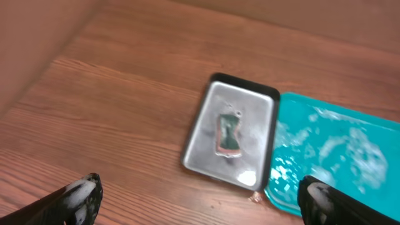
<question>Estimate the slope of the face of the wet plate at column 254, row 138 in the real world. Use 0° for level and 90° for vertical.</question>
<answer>1°</answer>
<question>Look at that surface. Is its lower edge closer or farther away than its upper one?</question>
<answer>closer</answer>
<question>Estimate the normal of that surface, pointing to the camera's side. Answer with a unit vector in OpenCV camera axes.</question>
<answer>[0.06, -0.48, -0.88]</answer>
